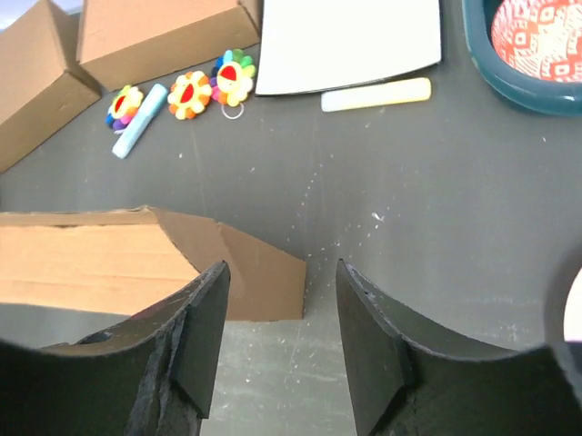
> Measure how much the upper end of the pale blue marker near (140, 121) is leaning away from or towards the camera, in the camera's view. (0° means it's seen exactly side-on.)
towards by 4°
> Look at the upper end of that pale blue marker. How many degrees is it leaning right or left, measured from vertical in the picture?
right by 34°
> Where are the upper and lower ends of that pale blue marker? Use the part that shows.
(163, 86) and (116, 156)
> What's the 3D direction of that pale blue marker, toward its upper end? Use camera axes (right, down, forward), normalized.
x=0.58, y=-0.81, z=-0.05
